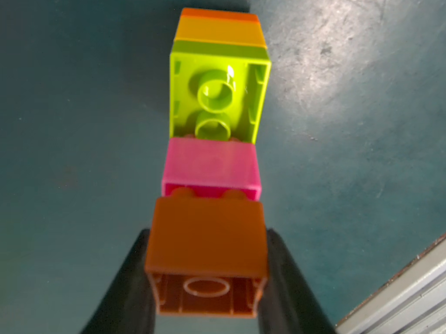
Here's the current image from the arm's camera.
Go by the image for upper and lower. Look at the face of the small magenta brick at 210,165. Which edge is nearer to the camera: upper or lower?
lower
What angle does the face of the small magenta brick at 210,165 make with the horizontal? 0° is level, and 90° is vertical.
79°
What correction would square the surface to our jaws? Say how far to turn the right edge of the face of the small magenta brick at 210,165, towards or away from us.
turn it towards us by 3°
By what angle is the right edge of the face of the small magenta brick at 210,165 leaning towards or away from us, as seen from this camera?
away by 3°
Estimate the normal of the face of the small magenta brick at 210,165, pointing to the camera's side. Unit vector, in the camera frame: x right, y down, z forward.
x=0.07, y=-0.52, z=-0.85
